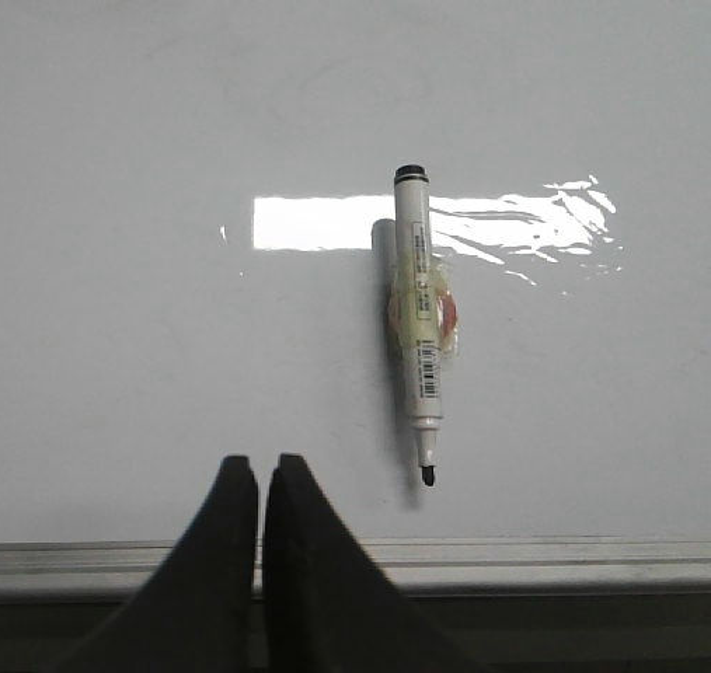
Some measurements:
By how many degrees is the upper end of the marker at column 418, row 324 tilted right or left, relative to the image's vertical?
3° left

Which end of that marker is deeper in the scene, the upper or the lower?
Upper

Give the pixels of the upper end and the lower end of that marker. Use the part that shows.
column 409, row 165 and column 428, row 485

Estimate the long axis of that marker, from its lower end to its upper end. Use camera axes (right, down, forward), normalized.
[-0.03, -0.97, 0.25]

